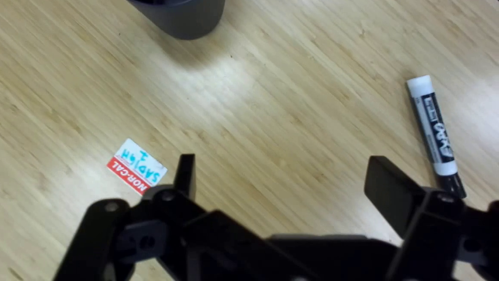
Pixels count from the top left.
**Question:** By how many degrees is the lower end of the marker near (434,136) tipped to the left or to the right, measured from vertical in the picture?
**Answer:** 17° right

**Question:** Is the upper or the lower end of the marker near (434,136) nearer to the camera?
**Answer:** upper

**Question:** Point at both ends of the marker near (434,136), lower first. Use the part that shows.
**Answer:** (453,199) and (416,77)

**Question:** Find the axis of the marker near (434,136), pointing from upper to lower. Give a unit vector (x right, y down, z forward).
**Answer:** (0.30, 0.95, 0.09)

